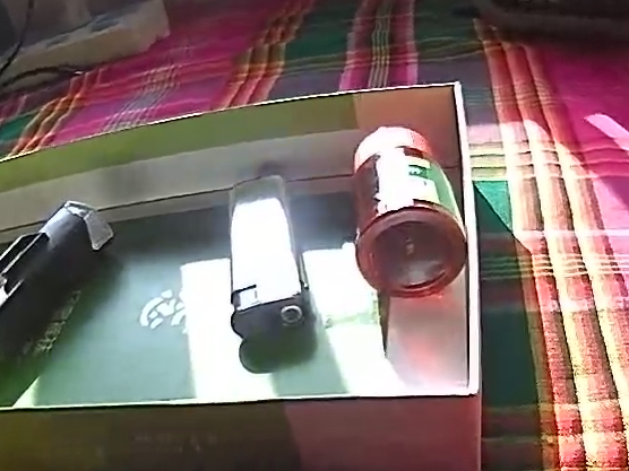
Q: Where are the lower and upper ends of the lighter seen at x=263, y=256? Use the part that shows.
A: x=273, y=337 and x=255, y=175
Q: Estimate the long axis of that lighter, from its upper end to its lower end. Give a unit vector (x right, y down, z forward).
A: [0.12, 0.55, -0.82]
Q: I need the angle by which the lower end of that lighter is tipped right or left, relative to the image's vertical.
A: right by 6 degrees
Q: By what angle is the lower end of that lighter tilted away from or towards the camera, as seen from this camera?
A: towards by 56 degrees
